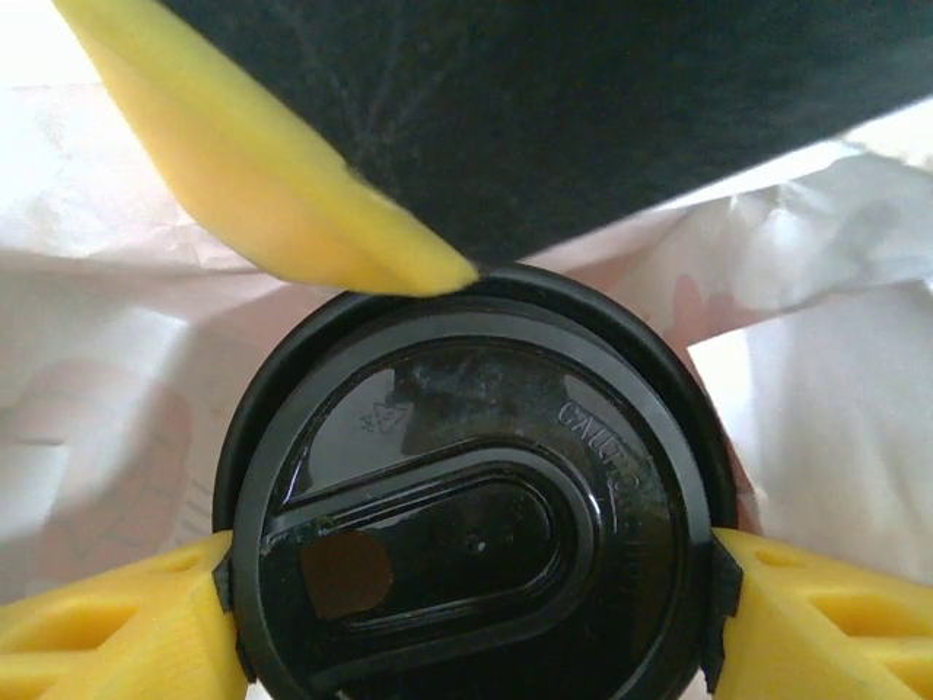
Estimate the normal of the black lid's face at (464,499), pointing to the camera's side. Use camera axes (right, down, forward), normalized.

(0.00, -0.04, -1.00)

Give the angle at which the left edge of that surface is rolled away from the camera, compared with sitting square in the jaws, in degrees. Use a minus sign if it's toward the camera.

-1

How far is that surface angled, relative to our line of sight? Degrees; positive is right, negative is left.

0

